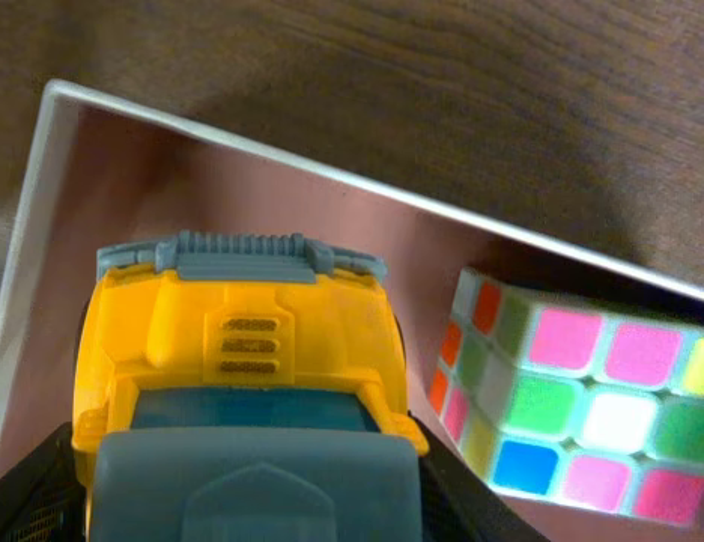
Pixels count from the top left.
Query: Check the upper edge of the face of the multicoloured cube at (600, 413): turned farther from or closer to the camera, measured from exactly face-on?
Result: Closer
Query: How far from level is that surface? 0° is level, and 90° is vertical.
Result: 1 degree
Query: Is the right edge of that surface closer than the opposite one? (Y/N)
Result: N
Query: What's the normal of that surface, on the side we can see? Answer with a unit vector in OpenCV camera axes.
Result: [0.13, 0.21, -0.97]
